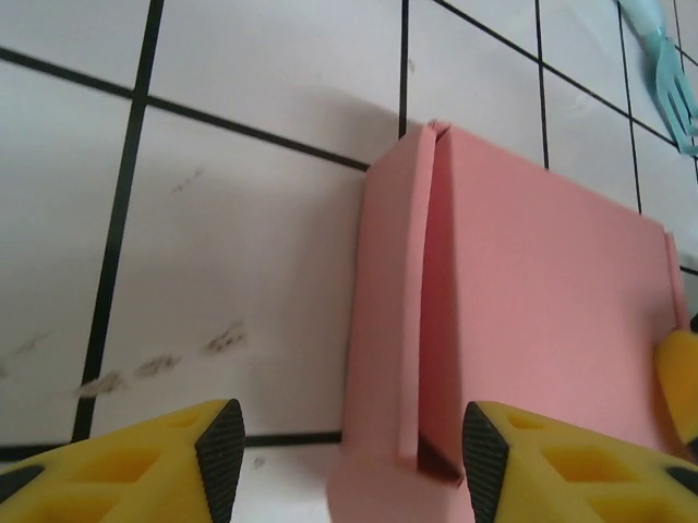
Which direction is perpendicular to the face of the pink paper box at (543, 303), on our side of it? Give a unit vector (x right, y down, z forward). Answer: [0.51, -0.23, -0.83]
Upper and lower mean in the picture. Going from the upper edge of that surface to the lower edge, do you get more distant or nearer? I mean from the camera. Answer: nearer
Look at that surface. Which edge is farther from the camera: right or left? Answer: right
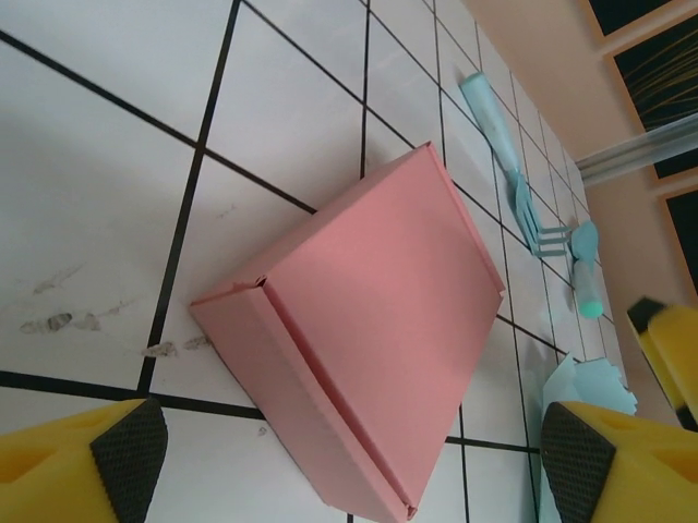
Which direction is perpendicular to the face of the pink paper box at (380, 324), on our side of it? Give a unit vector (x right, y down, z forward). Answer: [0.72, -0.25, -0.65]
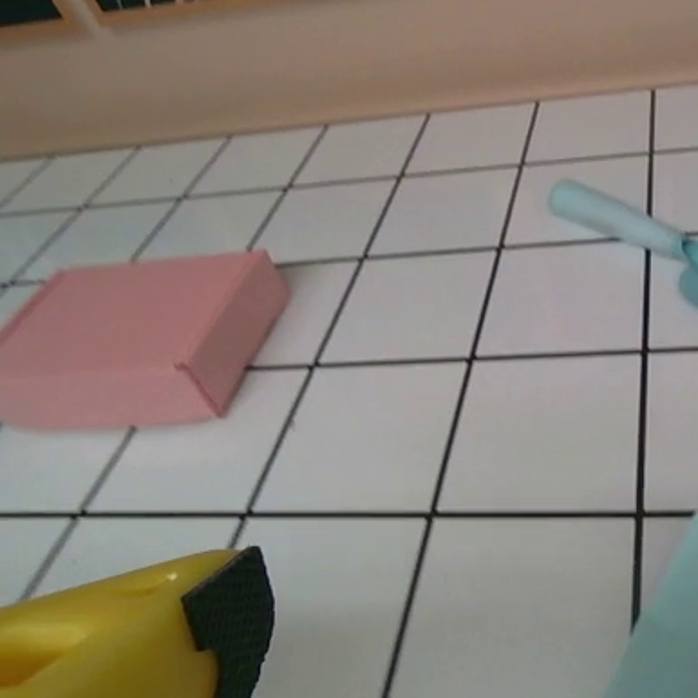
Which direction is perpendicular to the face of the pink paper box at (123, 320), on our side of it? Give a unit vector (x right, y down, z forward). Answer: [-0.38, -0.68, -0.63]
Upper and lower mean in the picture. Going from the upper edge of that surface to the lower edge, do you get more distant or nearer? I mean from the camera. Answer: nearer
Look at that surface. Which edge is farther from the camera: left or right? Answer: left
